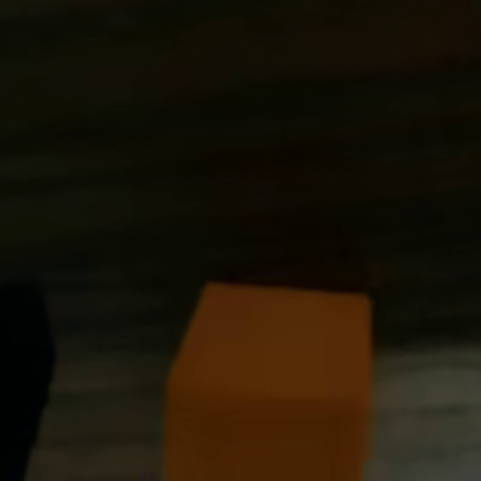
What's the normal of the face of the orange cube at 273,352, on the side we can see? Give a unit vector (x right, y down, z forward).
x=0.02, y=-0.89, z=-0.46

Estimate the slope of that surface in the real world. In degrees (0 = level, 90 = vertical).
86 degrees

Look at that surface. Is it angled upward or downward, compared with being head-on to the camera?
Upward

